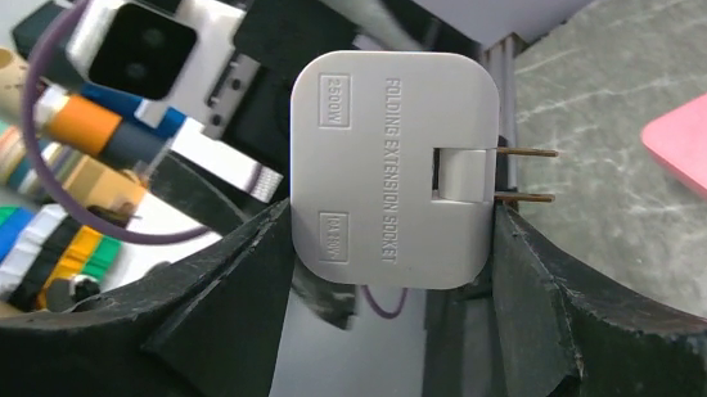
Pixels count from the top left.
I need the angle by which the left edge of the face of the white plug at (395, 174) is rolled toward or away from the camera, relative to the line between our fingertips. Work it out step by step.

Normal (right, down, forward): [-0.16, 0.19, -0.97]
Line between the fingertips: [0.99, 0.01, -0.12]
Result: Away by 2 degrees.

